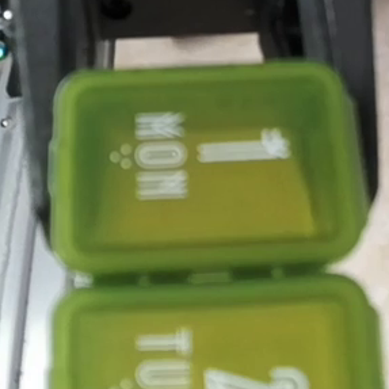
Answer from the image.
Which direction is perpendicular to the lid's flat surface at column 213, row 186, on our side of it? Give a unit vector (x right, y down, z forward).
[0.06, -0.32, -0.95]
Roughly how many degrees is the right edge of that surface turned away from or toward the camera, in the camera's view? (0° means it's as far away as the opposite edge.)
Away by 5 deg
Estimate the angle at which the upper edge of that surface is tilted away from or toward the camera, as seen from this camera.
Away by 19 deg
